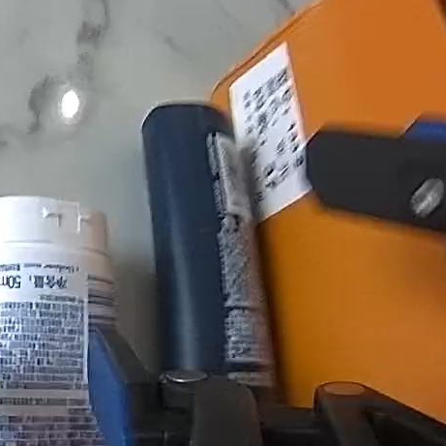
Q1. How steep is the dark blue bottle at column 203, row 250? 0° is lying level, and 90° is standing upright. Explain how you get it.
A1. Ends: lower column 217, row 399; upper column 183, row 101
Axis, upper to lower (right, down, forward): [0.13, 0.91, -0.39]
Up: [0.68, -0.42, -0.61]
Result: 3 deg.

